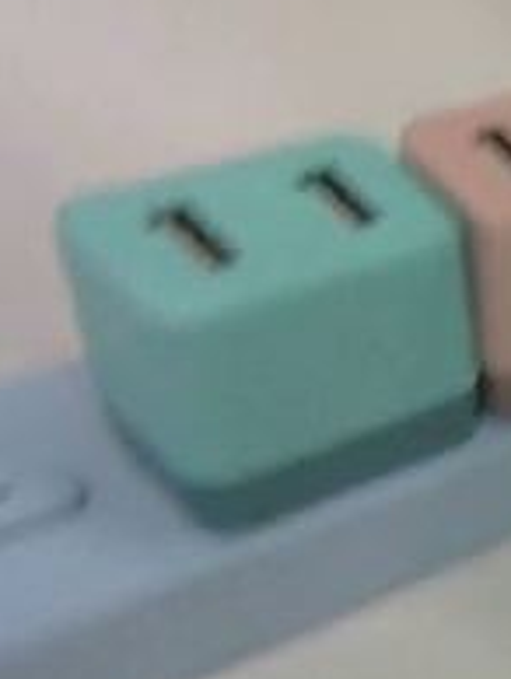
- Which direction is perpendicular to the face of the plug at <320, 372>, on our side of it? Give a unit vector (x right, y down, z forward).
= x=0.46, y=0.60, z=-0.66
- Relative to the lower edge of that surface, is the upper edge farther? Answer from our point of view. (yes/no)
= no
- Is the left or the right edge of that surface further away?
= right
